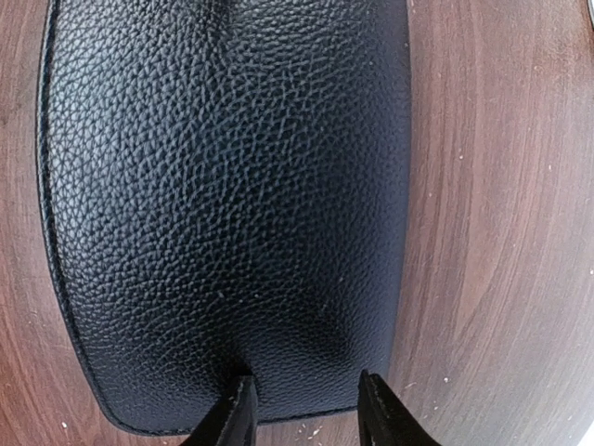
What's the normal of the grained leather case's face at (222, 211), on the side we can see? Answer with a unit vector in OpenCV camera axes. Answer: x=0.21, y=0.21, z=-0.96
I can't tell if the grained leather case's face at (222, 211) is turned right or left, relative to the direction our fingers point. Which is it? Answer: Right
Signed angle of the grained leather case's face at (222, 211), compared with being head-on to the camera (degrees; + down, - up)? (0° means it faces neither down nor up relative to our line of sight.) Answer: 10
